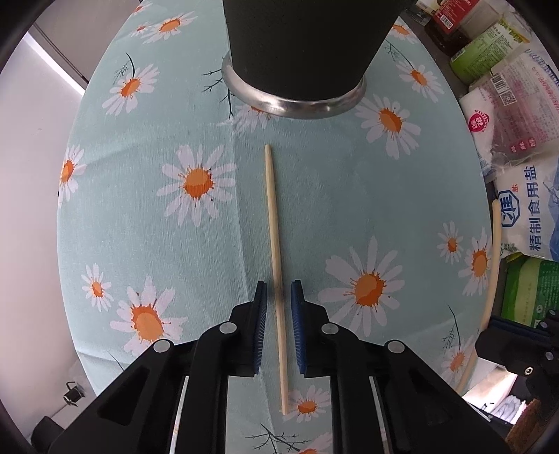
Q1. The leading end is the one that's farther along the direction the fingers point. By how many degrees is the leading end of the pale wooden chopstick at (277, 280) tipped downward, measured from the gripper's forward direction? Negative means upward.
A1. -72

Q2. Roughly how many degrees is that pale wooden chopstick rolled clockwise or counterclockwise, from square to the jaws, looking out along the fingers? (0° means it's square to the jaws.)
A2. CCW by 4°

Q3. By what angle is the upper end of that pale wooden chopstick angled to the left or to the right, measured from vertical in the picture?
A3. Left by 4°

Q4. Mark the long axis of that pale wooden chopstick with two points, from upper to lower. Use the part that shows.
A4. (268, 144) and (287, 414)

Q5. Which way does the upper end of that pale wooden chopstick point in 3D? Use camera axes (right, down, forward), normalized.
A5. x=-0.07, y=-0.99, z=0.08

